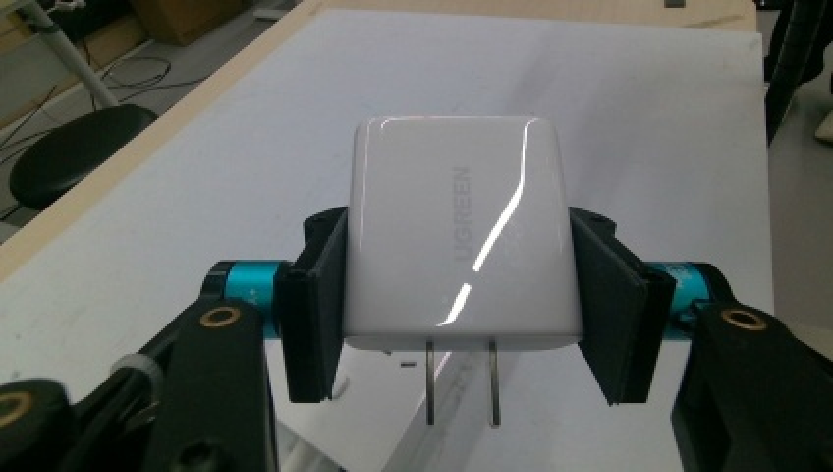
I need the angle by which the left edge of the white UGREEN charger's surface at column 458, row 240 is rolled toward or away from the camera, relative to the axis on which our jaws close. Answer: 2 deg away
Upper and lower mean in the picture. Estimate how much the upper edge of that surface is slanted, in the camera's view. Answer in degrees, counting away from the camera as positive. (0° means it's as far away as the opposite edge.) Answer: 18
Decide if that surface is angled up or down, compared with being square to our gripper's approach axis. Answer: Up
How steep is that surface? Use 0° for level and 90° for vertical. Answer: 22 deg
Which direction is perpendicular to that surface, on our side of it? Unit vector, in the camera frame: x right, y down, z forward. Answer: (-0.03, -0.33, -0.94)
